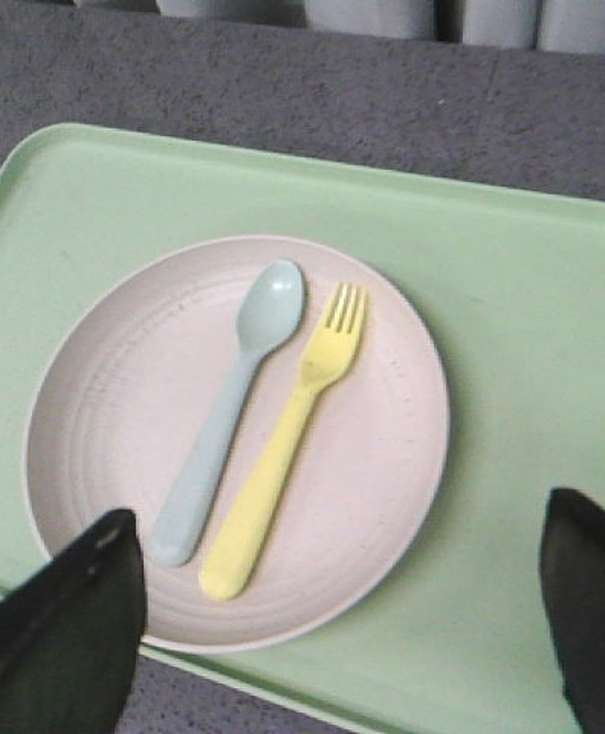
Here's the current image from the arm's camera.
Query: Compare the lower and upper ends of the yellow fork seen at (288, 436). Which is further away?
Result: the upper end
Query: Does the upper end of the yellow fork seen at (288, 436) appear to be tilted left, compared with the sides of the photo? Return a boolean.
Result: false
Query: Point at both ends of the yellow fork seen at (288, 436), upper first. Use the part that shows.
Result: (360, 287) and (210, 596)
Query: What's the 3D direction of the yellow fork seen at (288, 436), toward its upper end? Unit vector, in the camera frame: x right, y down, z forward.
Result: [0.42, -0.85, 0.33]
